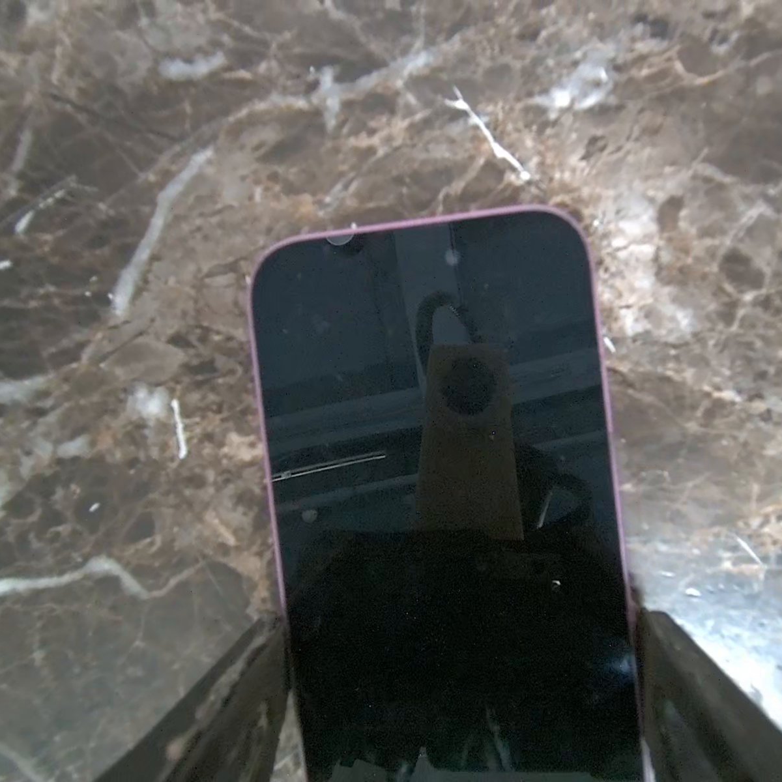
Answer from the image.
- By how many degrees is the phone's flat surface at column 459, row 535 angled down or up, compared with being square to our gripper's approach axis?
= 28 degrees up
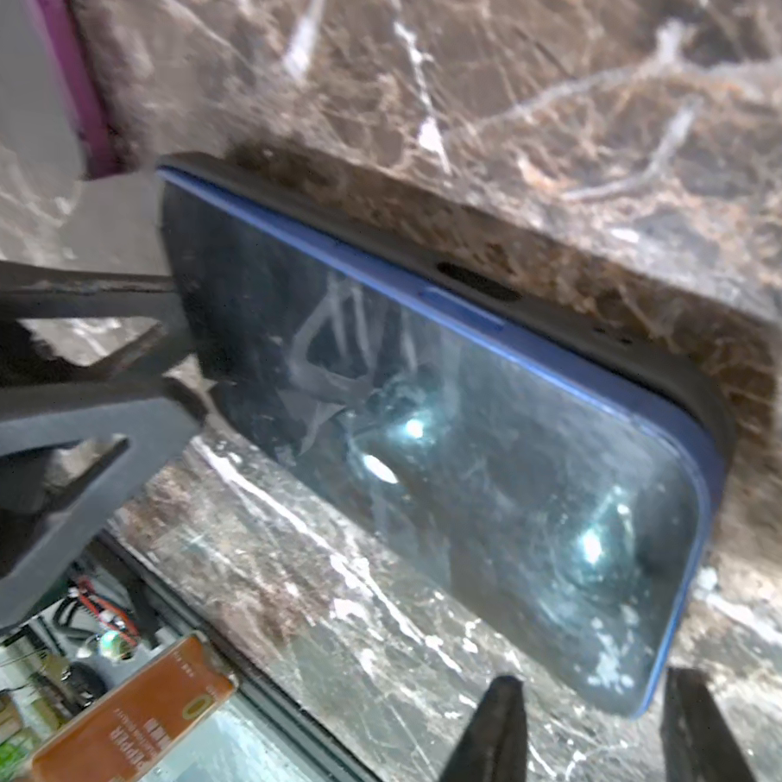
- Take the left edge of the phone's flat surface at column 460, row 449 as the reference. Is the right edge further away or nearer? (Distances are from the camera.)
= nearer
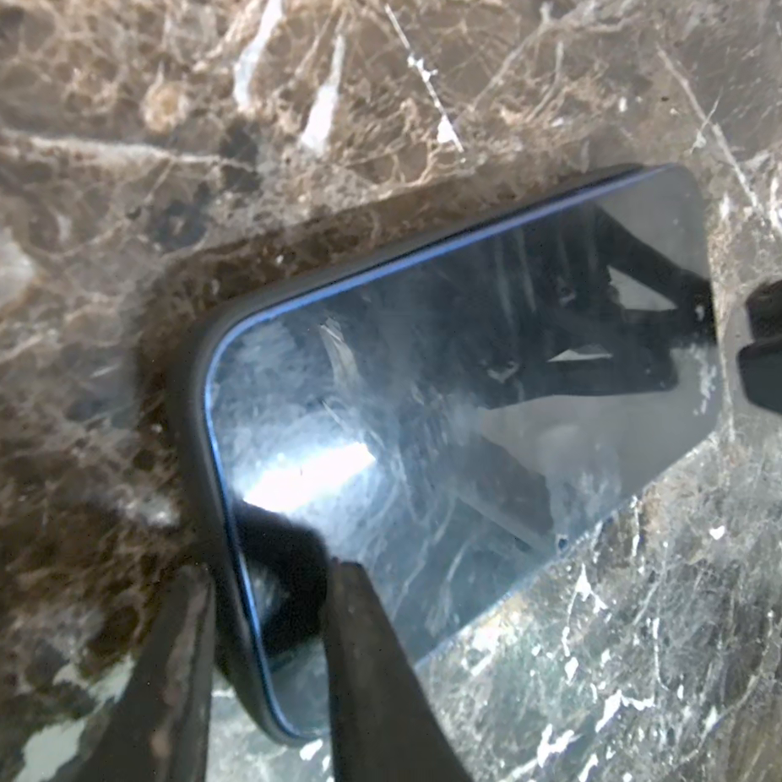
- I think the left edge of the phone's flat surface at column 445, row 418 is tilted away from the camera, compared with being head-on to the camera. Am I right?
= no
